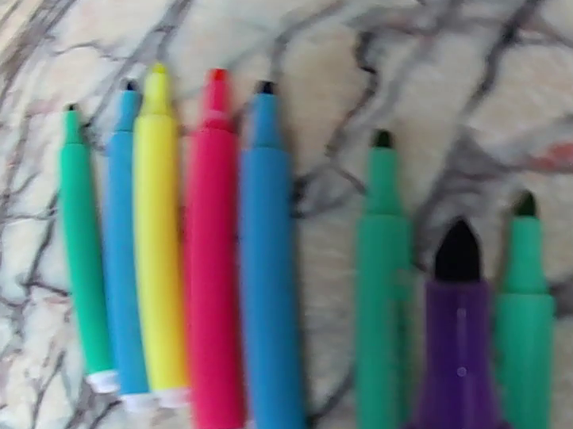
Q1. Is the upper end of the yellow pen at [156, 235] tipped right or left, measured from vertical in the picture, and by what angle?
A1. Left by 2°.

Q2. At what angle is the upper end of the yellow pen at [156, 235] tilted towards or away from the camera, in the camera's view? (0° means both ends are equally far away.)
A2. Away by 19°.

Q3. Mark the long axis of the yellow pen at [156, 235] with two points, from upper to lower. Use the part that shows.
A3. [159, 63] and [174, 407]

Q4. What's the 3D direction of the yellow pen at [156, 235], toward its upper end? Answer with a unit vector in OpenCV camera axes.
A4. (-0.11, -0.94, 0.32)

